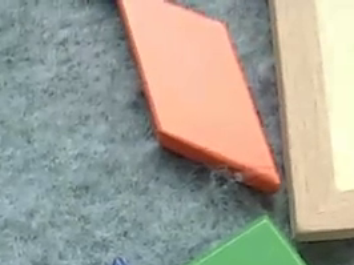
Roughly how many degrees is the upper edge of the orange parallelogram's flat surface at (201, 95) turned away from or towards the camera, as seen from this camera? 31° away from the camera
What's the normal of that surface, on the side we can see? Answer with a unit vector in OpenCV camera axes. (-0.02, -0.46, -0.89)
